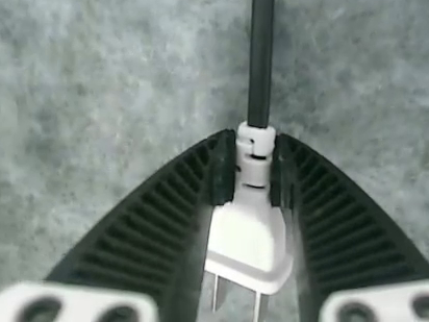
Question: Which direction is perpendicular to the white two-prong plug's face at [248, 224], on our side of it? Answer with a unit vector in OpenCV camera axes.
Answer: (-0.31, 0.37, -0.88)

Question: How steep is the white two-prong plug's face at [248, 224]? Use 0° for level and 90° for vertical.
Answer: 10 degrees

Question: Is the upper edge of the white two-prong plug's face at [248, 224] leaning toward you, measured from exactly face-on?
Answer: Yes

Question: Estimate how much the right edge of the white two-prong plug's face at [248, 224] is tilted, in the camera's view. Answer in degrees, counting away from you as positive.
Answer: -16

